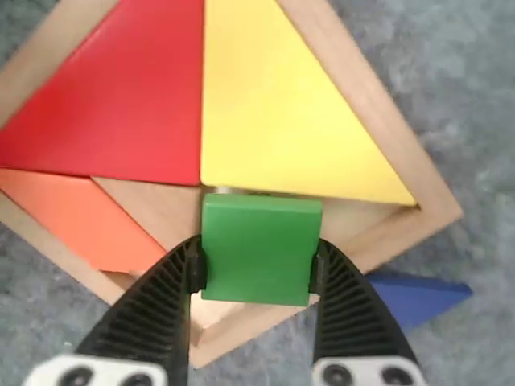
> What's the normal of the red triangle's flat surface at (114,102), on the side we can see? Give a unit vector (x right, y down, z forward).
(-0.02, 0.44, -0.90)
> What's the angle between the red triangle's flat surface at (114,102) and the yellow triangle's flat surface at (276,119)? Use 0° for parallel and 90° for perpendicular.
2 degrees.
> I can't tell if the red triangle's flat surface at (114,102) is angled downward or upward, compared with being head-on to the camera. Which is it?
Downward.
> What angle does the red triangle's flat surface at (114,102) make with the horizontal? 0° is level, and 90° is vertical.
2 degrees.
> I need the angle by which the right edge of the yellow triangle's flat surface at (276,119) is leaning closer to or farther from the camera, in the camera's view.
3 degrees farther from the camera.
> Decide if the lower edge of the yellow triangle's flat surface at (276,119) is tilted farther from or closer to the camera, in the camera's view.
Farther from the camera.
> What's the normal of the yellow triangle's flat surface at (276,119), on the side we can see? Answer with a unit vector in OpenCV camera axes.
(0.01, 0.44, -0.90)
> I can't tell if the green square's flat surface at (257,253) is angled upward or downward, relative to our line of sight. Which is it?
Downward.
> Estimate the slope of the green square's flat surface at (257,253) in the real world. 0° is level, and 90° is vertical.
5 degrees.
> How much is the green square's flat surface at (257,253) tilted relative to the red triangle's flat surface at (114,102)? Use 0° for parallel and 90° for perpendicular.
4 degrees.
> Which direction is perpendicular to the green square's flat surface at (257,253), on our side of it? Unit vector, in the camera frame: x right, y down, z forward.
(-0.02, 0.38, -0.92)
